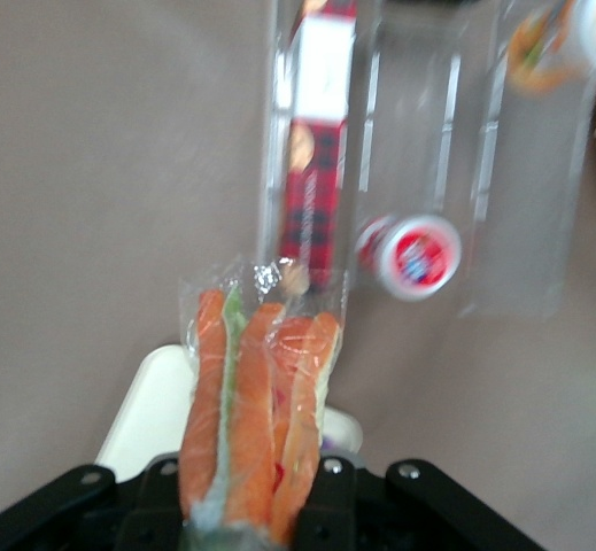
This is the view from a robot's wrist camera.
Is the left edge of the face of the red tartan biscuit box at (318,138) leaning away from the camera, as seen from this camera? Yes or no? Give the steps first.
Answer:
Normal (right, down, forward): [0.13, 0.20, -0.97]
Result: No
